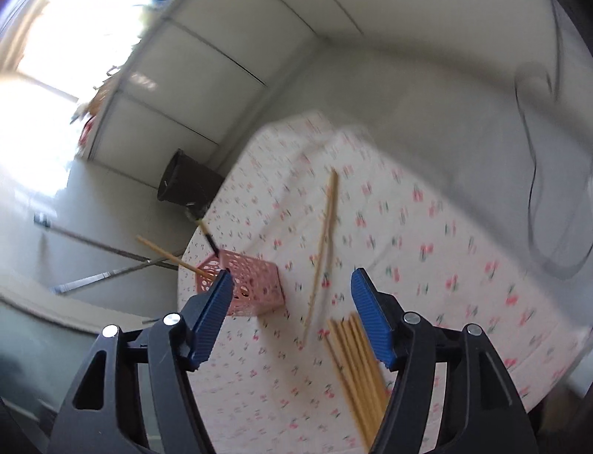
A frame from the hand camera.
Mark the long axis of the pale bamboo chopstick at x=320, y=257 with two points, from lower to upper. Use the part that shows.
x=302, y=344 and x=335, y=168
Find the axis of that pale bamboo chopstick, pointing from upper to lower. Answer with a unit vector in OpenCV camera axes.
[-0.20, 0.96, -0.20]
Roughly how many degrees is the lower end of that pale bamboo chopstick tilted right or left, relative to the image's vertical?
11° left
